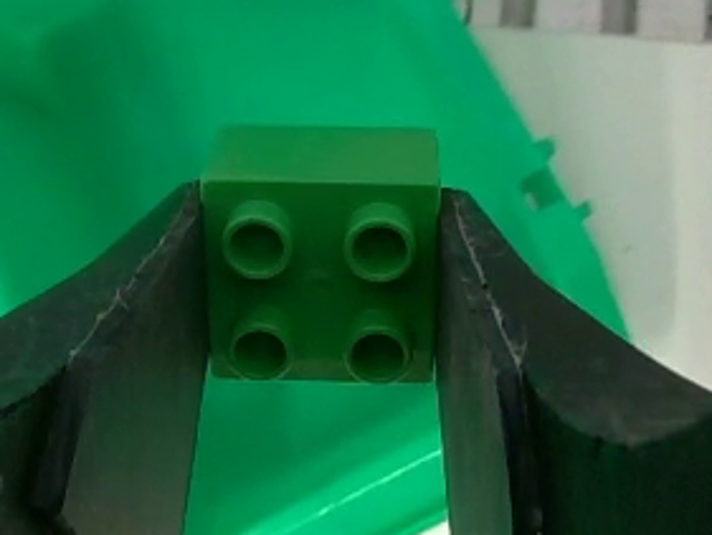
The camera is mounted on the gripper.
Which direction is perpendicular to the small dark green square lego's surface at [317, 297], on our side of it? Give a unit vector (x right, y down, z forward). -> (-0.06, 0.44, -0.89)
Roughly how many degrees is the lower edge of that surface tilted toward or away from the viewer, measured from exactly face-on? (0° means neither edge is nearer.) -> Away by 28 deg.
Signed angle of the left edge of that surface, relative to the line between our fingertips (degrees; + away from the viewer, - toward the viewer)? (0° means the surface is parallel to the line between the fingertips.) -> 2
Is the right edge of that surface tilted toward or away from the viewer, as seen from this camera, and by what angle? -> Toward by 6 deg.
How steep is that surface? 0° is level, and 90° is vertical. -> 27 deg.
